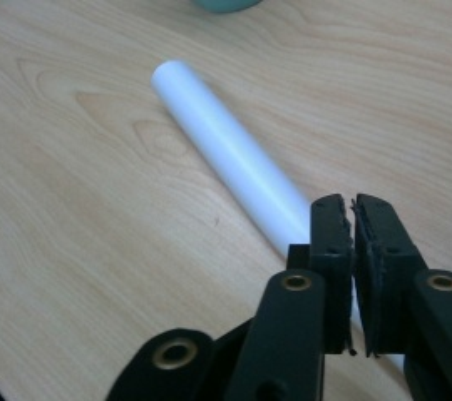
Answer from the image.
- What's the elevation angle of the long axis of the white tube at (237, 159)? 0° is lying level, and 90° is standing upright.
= 4°
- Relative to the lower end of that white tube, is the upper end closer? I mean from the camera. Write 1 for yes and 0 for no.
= 0
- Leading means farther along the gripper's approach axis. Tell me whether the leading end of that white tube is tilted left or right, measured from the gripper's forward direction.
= Left
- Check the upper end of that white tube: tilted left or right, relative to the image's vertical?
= Left
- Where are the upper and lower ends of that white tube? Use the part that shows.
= (161, 63) and (305, 244)
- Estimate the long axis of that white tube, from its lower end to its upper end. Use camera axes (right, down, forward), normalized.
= (-0.50, -0.70, 0.52)
